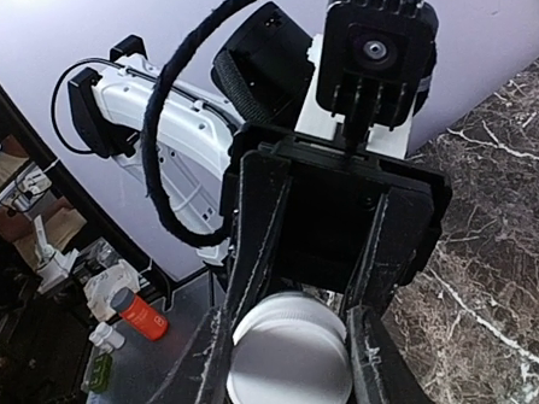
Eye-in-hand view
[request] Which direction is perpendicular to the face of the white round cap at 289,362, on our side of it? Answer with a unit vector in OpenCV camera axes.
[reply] (-0.05, -0.16, -0.99)
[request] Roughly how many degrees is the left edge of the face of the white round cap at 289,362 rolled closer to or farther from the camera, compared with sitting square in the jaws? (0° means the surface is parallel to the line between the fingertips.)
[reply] 0°.
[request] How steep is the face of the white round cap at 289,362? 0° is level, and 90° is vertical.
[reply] 54°.
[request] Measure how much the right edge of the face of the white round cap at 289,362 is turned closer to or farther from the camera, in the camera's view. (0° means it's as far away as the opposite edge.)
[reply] 0°.
